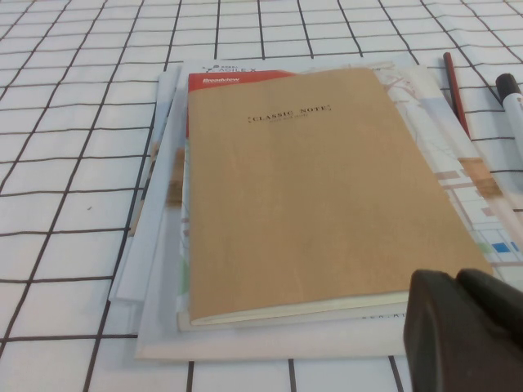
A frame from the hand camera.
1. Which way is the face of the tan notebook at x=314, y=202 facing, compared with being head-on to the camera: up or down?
Up.
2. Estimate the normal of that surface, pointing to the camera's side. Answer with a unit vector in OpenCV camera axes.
(-0.05, -0.76, -0.65)
